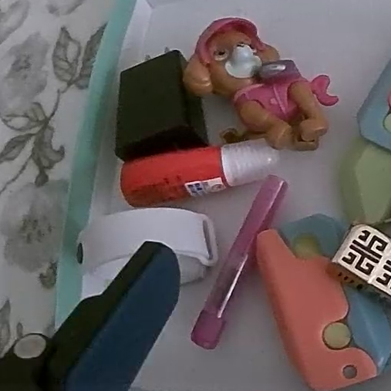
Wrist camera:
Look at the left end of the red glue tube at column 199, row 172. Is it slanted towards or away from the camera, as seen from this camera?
Away
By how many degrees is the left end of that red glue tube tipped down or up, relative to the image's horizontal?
Down by 11°
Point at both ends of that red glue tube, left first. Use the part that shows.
column 120, row 188 and column 280, row 156
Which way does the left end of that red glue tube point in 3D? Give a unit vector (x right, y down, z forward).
x=-0.96, y=0.19, z=0.22
